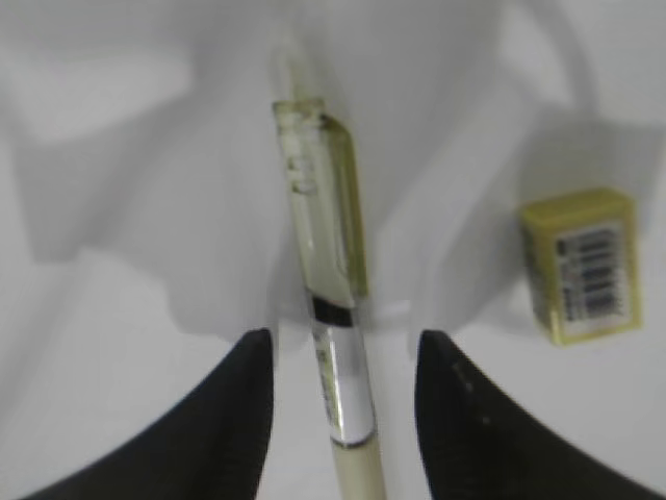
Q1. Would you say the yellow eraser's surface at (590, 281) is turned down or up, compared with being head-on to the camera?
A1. Down

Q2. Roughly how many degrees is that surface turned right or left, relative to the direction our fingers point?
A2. 1° right

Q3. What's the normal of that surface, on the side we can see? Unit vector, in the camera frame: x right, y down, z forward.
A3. x=0.01, y=0.32, z=-0.95

